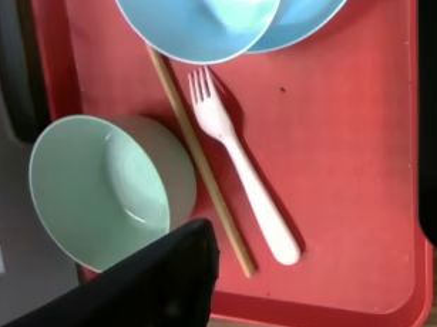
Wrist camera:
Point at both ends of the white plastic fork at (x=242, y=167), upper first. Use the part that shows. (x=191, y=71) and (x=294, y=263)
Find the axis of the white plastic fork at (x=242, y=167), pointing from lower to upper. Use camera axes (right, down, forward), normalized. [-0.47, -0.88, -0.10]
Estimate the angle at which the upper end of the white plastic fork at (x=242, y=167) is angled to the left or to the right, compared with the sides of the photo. 28° to the left
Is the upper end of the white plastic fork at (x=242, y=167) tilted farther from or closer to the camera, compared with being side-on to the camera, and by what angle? 8° closer to the camera
